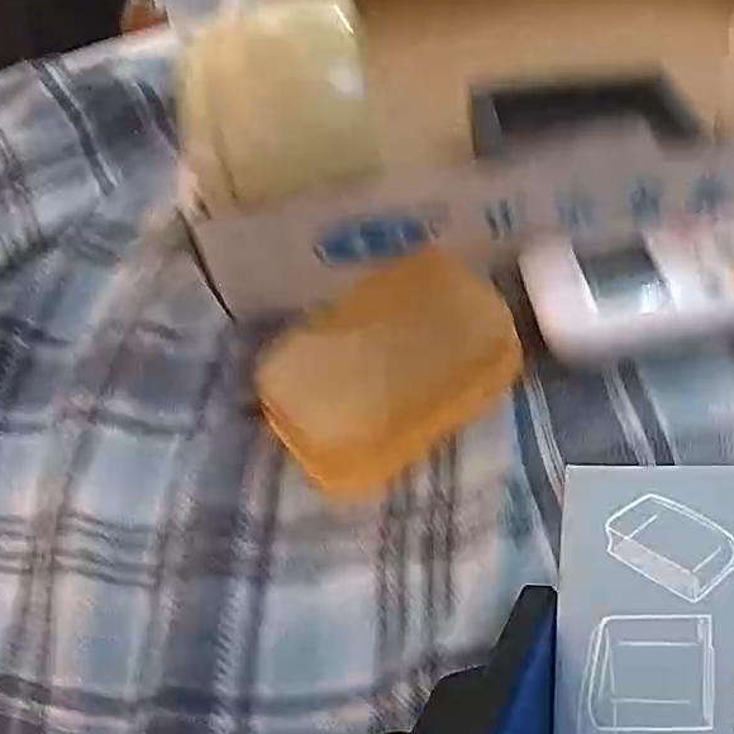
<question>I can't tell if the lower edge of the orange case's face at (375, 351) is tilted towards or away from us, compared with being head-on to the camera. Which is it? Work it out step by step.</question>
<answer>Normal (right, down, forward): (-0.20, -0.61, -0.77)
Result: towards</answer>
